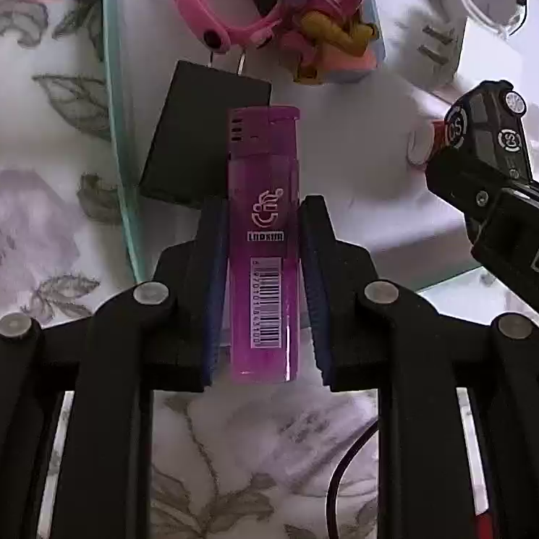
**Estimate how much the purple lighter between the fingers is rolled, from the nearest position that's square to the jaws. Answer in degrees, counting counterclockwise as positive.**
-1

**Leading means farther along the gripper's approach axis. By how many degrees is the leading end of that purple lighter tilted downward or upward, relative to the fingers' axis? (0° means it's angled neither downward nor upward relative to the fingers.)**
57° up

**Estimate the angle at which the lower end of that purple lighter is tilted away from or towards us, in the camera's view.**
2° away

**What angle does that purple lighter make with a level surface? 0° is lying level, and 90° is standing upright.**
1°

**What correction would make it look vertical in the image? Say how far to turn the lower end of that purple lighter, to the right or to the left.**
Turn it 1° right

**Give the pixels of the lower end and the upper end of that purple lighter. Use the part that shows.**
(262, 382) and (265, 105)

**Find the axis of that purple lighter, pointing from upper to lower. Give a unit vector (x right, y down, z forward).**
x=-0.01, y=1.00, z=0.08

